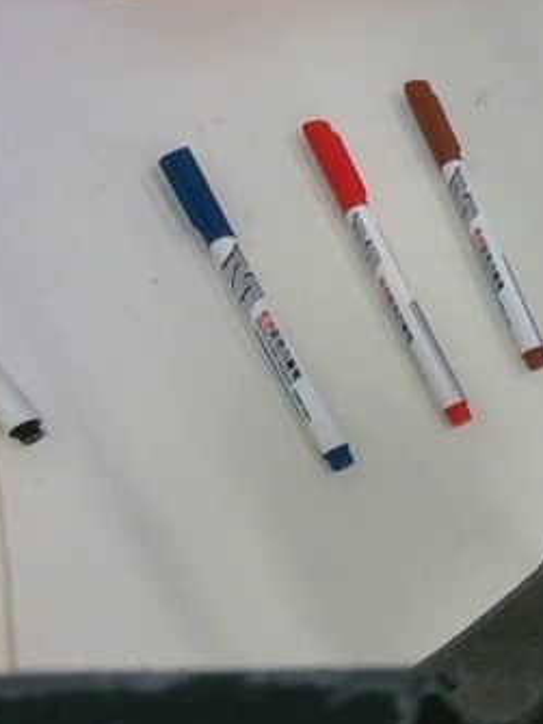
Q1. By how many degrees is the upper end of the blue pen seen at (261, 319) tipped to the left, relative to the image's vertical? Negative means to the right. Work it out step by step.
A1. Ends: upper (172, 152); lower (343, 470)
Result: 28

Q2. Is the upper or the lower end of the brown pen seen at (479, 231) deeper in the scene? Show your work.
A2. Ends: upper (414, 81); lower (539, 369)
Axis, lower to upper (right, down, forward): (-0.31, -0.89, 0.32)
Result: the upper end

